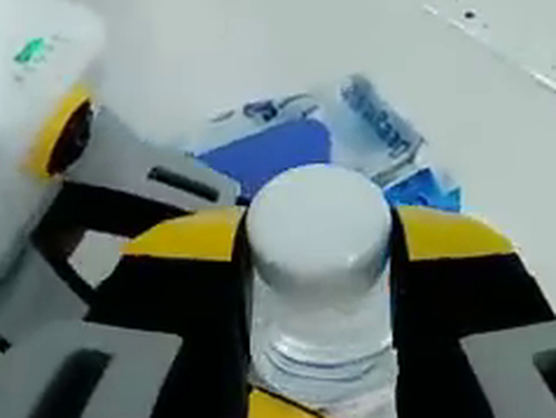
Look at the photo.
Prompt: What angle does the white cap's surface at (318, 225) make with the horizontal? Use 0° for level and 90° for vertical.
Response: 4 degrees

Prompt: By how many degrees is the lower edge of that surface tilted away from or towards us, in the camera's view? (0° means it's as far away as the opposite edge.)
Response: 32 degrees towards us

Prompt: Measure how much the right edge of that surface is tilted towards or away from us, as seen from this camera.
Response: 2 degrees towards us

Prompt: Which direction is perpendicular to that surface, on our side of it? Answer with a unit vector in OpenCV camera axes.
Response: x=-0.08, y=-0.55, z=-0.83

